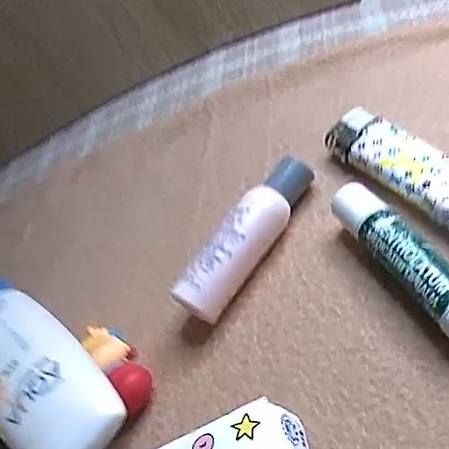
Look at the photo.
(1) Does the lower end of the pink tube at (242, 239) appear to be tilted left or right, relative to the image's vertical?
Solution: Left.
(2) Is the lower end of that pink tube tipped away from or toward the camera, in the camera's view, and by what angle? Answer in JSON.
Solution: {"direction": "toward", "degrees": 15}
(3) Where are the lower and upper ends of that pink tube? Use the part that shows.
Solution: (183, 318) and (304, 163)
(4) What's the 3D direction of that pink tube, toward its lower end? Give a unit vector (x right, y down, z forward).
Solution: (-0.59, 0.77, -0.26)
